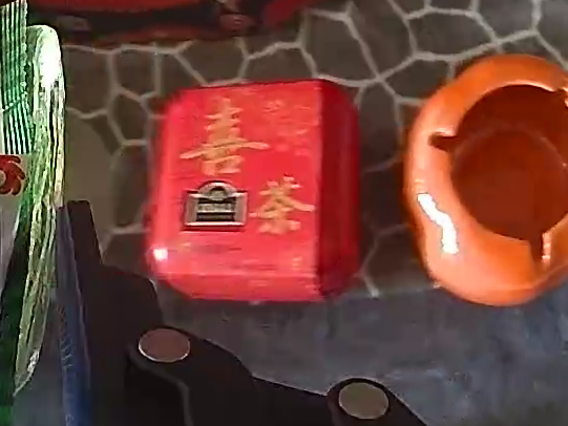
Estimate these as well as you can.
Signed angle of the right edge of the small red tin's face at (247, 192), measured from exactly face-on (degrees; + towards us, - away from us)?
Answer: 16
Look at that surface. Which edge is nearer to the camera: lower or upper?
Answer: the lower edge
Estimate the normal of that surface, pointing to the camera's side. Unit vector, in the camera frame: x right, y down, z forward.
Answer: x=-0.22, y=-0.24, z=-0.95
